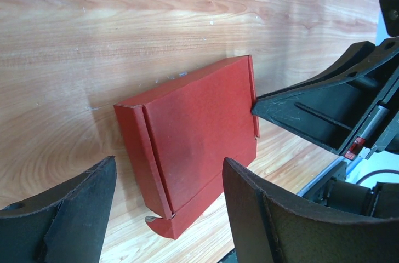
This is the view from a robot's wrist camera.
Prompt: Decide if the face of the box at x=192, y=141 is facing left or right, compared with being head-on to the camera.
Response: Right.

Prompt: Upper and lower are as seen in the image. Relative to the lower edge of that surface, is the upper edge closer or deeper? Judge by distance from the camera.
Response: Closer.

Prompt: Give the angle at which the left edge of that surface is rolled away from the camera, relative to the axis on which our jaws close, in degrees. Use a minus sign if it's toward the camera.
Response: -43

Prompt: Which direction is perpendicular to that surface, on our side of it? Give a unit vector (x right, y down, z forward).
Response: x=0.77, y=0.12, z=-0.63

